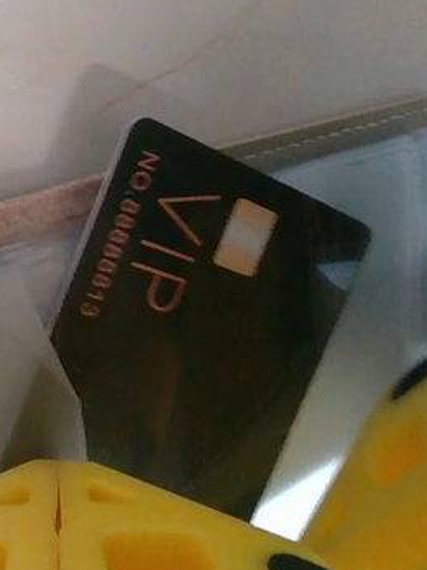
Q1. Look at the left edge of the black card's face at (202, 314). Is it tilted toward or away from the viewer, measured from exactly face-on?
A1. toward the viewer

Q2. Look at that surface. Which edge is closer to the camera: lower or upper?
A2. the upper edge

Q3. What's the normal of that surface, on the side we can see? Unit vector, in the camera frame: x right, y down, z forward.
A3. [0.56, 0.26, -0.79]

